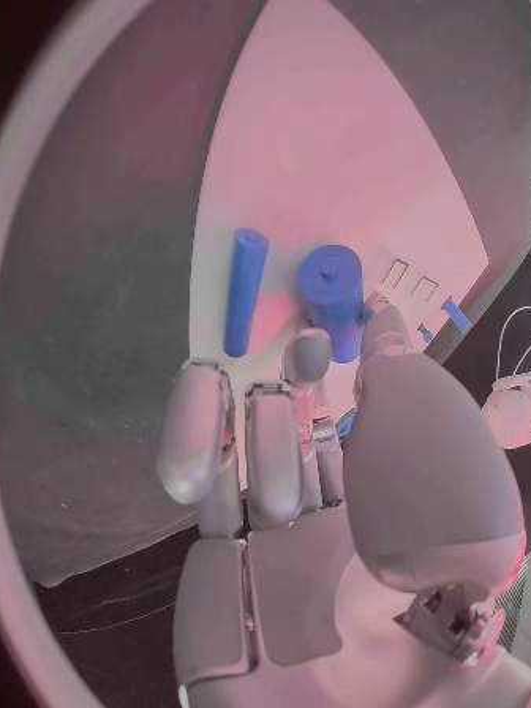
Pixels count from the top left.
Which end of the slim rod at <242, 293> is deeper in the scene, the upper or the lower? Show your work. Ends: lower <235, 356>; upper <253, 230>
Axis, upper to lower (right, down, forward): (-0.17, 0.70, 0.69)
Result: Lower.
